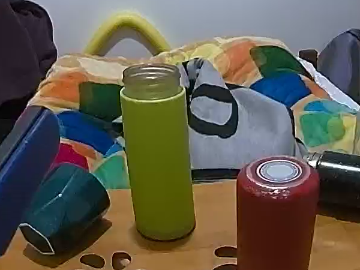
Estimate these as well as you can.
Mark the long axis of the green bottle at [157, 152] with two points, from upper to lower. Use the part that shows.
[149, 64] and [169, 240]
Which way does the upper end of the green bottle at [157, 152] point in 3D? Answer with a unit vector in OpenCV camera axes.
(-0.07, -0.91, -0.42)
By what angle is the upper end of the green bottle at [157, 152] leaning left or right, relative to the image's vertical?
left by 7°
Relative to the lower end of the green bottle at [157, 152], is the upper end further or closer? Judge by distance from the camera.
closer
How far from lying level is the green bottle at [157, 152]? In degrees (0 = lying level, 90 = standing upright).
89°
